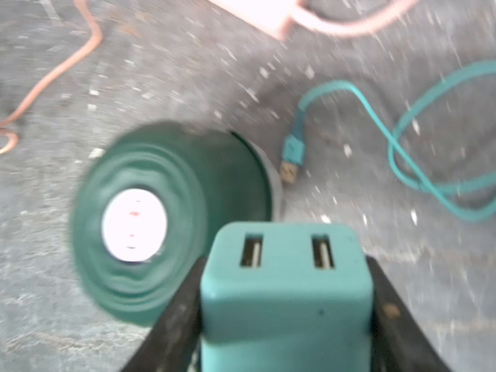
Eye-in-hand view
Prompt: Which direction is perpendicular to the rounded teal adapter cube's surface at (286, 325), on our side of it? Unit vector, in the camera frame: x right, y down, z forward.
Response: x=-0.10, y=0.44, z=-0.89

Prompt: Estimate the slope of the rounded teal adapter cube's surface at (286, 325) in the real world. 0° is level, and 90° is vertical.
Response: 26 deg

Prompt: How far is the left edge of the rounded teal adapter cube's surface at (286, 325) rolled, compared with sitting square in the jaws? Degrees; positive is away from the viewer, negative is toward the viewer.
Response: -2

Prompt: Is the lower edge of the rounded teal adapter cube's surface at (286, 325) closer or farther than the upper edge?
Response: farther

